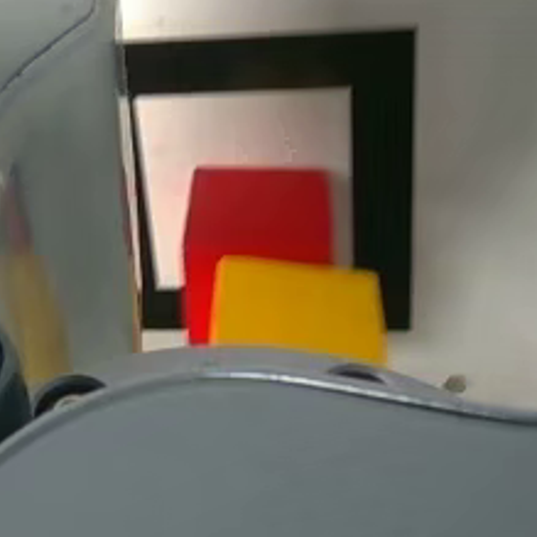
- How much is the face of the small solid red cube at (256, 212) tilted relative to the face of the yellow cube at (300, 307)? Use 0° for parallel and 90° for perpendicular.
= 6°
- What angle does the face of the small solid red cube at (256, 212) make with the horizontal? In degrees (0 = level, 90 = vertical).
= 88°
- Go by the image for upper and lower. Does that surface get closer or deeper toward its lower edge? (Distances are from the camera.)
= closer
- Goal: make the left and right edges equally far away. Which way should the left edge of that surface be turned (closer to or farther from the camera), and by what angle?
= turn it farther from the camera by 2°
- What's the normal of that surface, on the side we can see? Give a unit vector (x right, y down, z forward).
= (0.03, -0.76, -0.65)
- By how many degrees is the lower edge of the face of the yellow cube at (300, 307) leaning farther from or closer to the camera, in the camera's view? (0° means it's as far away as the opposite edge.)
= closer to the camera by 42°
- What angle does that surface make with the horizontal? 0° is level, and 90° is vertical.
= 82°
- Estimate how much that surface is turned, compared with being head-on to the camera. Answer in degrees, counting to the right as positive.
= 6
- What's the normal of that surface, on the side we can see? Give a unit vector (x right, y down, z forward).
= (0.06, -0.69, -0.72)
